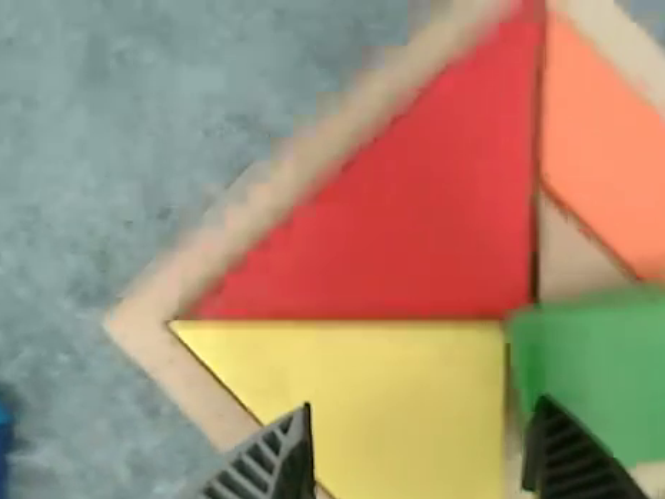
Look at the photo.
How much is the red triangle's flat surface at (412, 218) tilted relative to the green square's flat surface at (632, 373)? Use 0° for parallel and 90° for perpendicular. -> 6 degrees.
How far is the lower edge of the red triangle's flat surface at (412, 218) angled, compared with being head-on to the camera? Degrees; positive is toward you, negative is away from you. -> 10
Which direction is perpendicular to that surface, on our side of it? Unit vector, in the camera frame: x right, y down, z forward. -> (-0.13, -0.12, -0.98)
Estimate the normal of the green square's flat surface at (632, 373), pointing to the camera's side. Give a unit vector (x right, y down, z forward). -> (-0.16, -0.02, -0.99)
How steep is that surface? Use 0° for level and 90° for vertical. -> 7 degrees.
